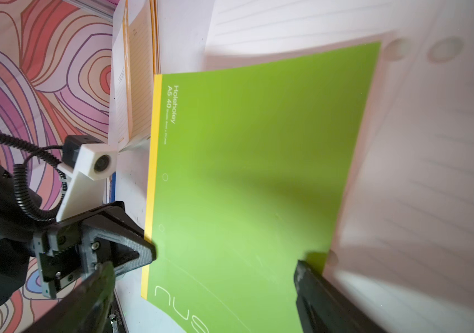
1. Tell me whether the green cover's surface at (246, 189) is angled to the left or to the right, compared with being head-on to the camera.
To the left.
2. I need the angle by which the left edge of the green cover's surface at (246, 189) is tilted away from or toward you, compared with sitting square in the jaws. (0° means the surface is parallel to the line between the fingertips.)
38 deg away from me.
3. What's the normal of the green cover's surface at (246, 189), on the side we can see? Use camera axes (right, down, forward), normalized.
(-0.49, 0.06, -0.87)
